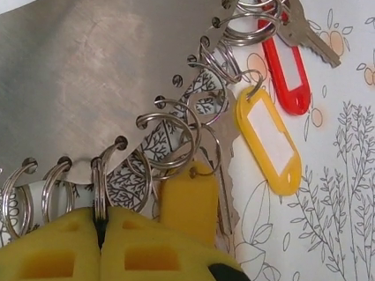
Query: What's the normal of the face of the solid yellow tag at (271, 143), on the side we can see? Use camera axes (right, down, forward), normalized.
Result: [0.66, 0.00, -0.75]
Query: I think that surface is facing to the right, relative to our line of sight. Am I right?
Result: Yes
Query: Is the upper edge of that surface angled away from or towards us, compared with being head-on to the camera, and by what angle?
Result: Away by 1°
